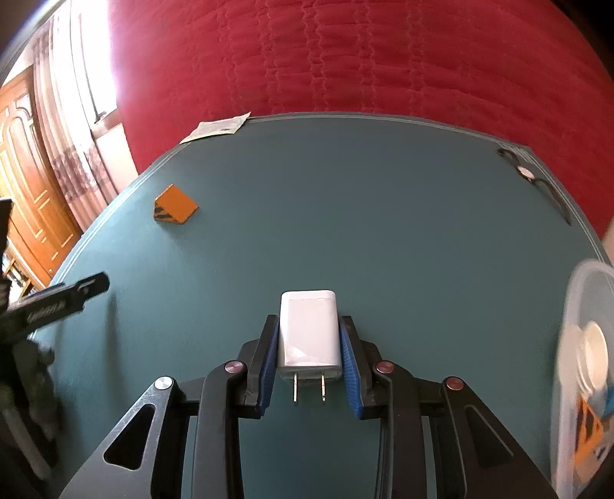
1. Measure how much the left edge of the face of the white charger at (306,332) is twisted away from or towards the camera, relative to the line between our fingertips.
5 degrees away
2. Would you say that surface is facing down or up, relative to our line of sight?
up
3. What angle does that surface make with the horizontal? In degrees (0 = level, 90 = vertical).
5 degrees
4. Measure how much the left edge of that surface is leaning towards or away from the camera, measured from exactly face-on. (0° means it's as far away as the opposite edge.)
6 degrees away
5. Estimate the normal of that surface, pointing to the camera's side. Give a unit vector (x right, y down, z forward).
[-0.09, -0.73, -0.67]
